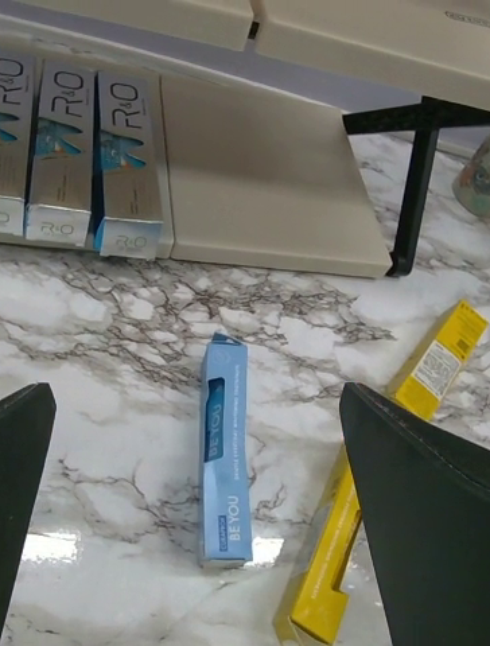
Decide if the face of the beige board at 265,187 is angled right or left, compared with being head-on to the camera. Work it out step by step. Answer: Normal (right, down, forward): x=0.33, y=-0.51, z=-0.80
Result: Right
